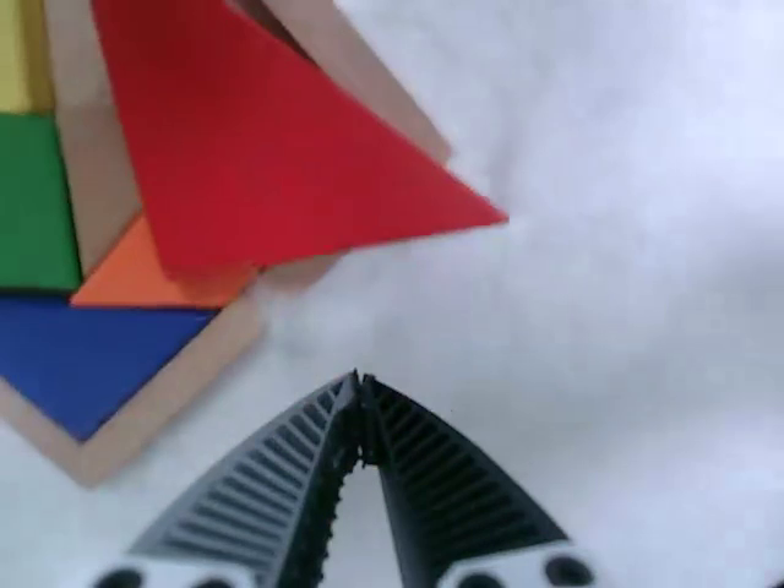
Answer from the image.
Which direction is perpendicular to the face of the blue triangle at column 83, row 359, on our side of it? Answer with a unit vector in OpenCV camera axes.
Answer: [-0.02, 0.31, -0.95]
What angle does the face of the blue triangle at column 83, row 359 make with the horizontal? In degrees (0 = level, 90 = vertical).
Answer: 1 degree.
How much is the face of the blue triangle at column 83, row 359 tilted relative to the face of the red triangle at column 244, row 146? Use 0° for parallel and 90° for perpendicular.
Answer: 3 degrees.
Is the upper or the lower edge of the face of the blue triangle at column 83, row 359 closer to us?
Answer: Upper.
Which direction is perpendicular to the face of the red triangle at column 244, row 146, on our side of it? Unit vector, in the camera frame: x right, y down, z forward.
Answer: [0.00, 0.35, -0.94]
